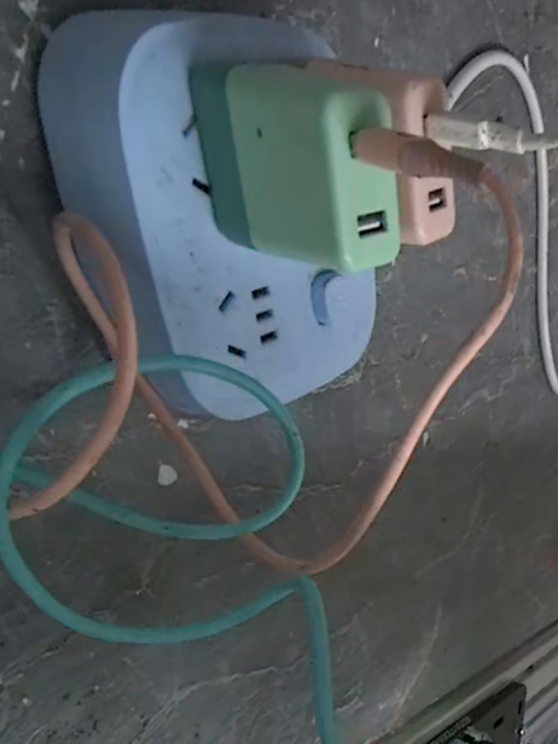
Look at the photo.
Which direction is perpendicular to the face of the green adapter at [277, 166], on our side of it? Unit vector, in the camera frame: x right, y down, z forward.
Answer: [-0.67, 0.31, -0.68]
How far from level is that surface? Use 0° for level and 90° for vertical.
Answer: 88 degrees.
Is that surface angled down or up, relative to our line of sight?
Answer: Down.
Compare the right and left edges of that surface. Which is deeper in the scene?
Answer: Left.
